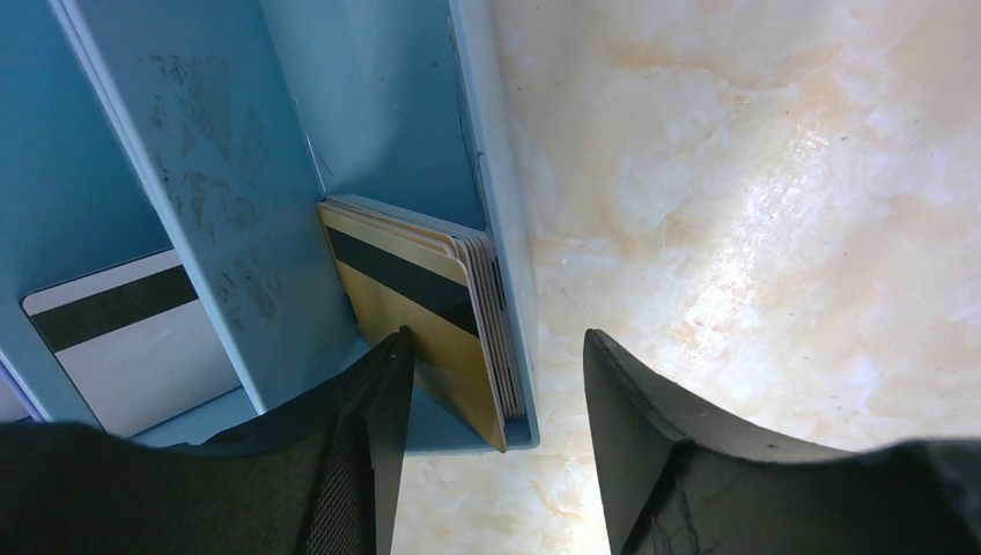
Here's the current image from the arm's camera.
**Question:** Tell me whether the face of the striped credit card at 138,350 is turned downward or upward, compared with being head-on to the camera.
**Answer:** Down.

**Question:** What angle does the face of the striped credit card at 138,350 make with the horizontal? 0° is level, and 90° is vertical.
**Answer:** 46°.

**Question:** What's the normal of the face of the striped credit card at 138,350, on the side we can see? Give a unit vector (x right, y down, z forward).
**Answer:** [0.57, 0.17, -0.81]

